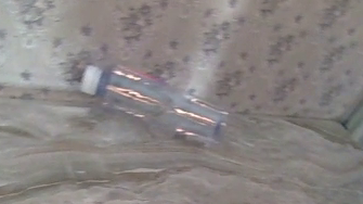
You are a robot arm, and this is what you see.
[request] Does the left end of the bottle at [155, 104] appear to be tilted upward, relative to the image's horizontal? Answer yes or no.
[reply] yes
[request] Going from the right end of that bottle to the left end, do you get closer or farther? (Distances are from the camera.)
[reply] closer
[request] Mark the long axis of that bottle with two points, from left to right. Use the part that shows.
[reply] [84, 72] and [222, 134]
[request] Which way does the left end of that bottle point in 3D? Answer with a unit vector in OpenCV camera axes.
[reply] [-0.82, -0.37, -0.44]
